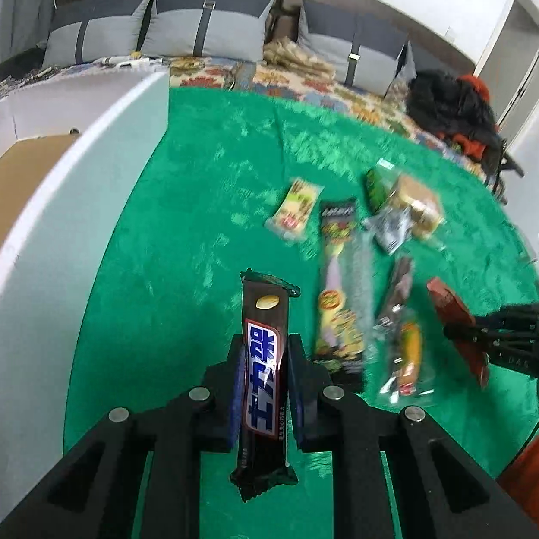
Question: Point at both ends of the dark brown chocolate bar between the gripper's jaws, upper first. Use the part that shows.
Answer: (266, 270) and (262, 501)

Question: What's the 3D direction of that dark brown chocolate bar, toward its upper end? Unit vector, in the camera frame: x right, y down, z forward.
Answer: (0.01, -0.89, 0.46)

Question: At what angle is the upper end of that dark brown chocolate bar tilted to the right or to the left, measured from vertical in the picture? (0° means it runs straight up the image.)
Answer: to the right by 1 degree

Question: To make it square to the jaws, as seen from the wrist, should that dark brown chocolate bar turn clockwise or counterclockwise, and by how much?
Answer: turn it counterclockwise by 1 degree

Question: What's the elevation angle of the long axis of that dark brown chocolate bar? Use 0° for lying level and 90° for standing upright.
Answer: 6 degrees

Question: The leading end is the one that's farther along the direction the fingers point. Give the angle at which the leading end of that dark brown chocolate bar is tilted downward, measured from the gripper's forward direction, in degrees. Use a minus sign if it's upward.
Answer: -48

